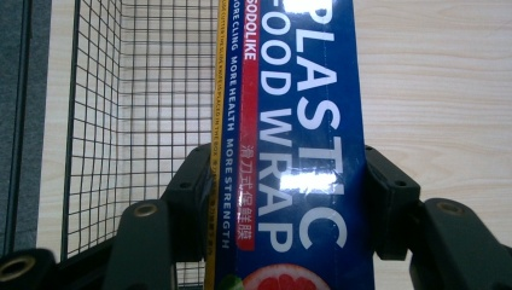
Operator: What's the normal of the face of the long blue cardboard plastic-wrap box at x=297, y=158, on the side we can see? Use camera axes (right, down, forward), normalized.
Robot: (0.13, -0.22, -0.97)
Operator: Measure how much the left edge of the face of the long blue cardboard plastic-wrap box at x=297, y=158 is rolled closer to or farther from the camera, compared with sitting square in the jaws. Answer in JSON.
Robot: {"direction": "closer", "degrees": 7}
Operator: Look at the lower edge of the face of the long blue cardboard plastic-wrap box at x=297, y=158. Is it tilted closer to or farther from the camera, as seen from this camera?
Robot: closer
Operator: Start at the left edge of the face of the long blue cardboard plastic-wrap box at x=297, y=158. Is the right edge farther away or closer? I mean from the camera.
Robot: farther away
